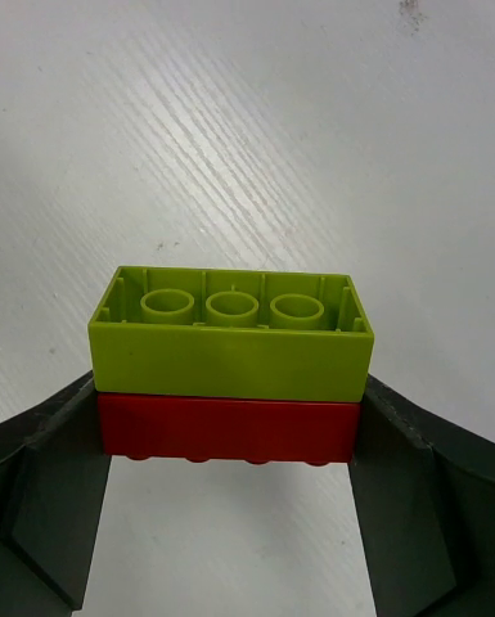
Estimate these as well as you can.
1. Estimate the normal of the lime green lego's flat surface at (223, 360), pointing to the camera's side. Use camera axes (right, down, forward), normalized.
x=0.00, y=0.46, z=-0.89
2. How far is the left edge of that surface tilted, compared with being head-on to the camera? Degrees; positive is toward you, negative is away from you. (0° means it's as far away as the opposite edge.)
-3
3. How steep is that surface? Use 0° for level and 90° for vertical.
35 degrees.
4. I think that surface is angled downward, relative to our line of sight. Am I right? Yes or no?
Yes.
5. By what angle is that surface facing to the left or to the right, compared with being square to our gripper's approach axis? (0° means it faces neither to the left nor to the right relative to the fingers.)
1 degree left.
